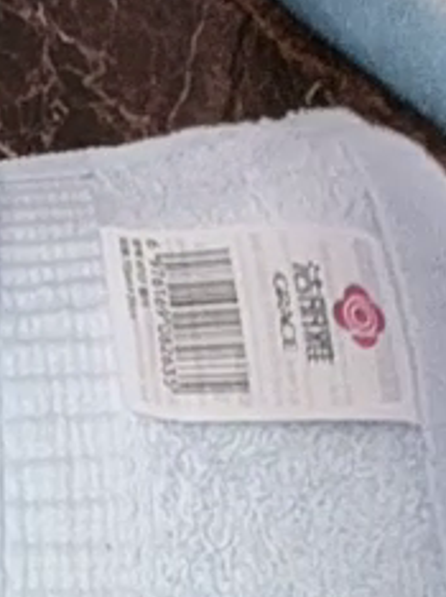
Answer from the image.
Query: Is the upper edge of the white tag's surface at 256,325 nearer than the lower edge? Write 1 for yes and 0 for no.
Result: 0
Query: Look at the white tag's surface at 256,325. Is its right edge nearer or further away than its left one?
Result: further away
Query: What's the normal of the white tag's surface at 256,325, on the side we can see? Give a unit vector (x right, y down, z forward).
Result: [0.17, -0.57, -0.80]
